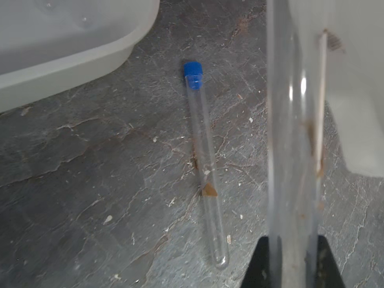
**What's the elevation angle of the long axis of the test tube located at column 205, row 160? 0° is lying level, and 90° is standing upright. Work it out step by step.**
Ends: upper column 192, row 61; lower column 220, row 269
Axis, lower to upper (right, down, forward): [-0.15, -0.98, 0.14]
Up: [0.26, -0.20, -0.95]
Result: 1°

